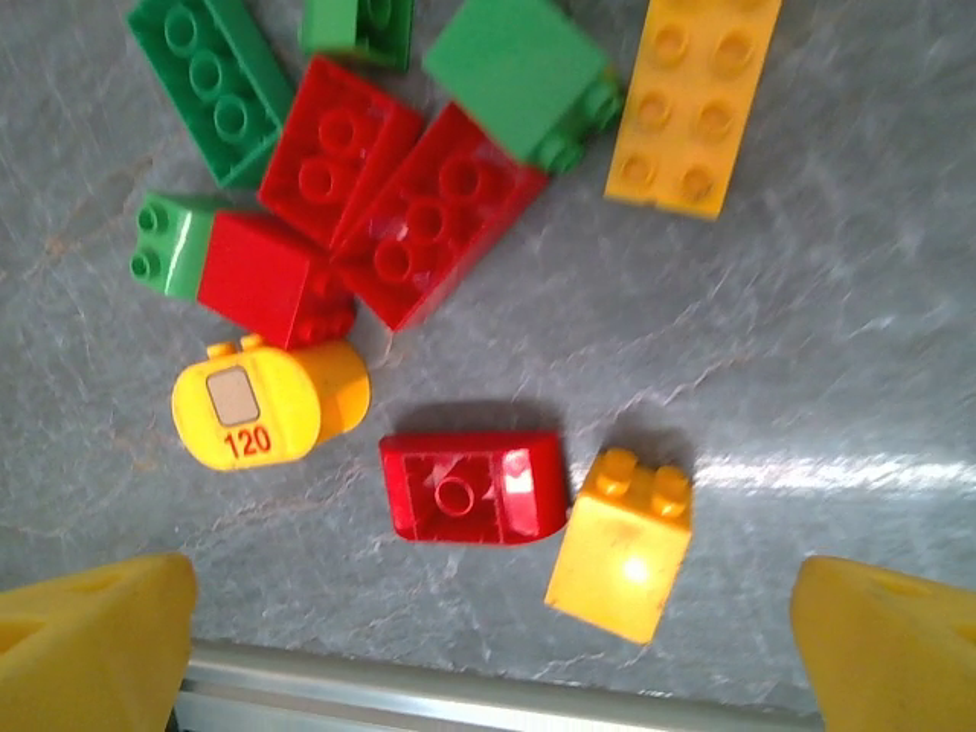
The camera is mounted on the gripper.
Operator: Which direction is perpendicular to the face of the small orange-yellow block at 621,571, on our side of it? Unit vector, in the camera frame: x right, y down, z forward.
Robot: x=-0.36, y=0.18, z=-0.92
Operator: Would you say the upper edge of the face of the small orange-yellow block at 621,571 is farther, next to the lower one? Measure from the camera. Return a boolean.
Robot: False
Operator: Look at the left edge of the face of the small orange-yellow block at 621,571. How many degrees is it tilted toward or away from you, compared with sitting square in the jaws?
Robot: 21 degrees away from me.
